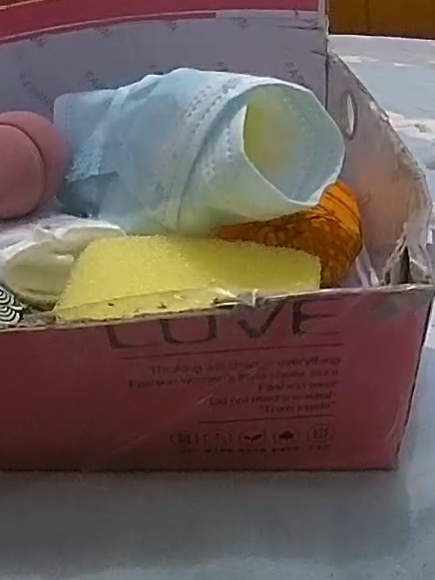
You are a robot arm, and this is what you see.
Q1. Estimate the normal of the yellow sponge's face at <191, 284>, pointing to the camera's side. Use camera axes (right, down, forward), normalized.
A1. [-0.02, -0.80, -0.60]

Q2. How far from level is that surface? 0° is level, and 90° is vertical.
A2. 4°

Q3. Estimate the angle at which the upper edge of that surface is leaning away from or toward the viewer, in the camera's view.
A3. 54° away

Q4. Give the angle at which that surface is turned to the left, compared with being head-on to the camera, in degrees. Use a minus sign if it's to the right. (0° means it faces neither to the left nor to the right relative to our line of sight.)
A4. 5

